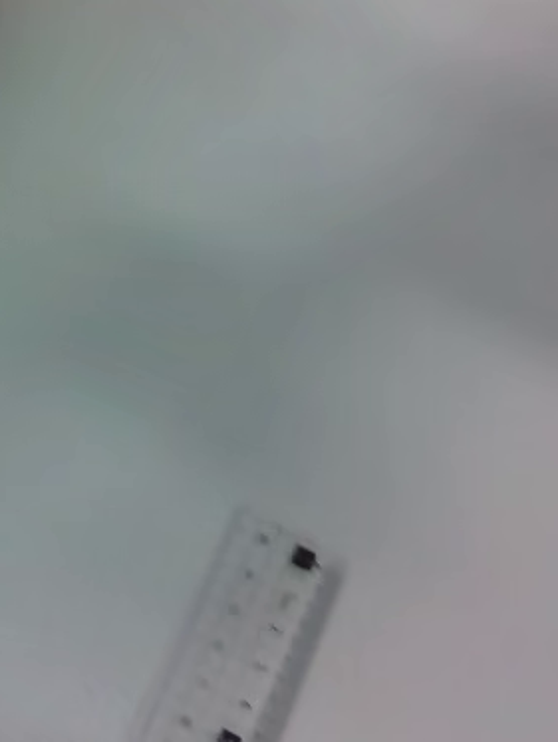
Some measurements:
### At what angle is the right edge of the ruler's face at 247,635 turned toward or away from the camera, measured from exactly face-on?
14 degrees away

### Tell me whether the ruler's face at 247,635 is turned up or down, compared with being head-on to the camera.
Up

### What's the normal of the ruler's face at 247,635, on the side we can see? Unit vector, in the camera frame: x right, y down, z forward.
(0.25, -0.34, -0.91)

